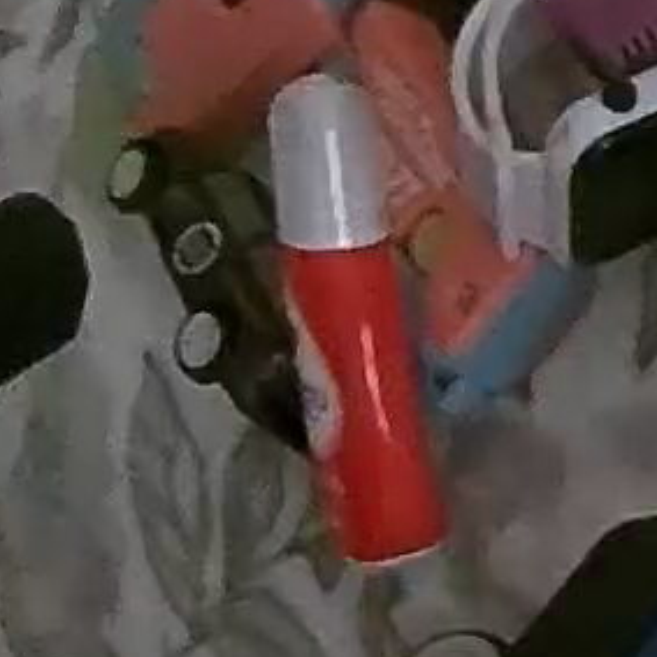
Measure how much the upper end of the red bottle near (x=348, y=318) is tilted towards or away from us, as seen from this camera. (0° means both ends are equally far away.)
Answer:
towards by 11°
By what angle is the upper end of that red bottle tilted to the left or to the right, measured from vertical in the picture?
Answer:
left by 9°
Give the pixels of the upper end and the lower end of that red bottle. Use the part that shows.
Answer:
(x=321, y=71) and (x=396, y=562)
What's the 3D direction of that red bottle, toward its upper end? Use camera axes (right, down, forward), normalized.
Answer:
x=-0.13, y=-0.97, z=-0.19
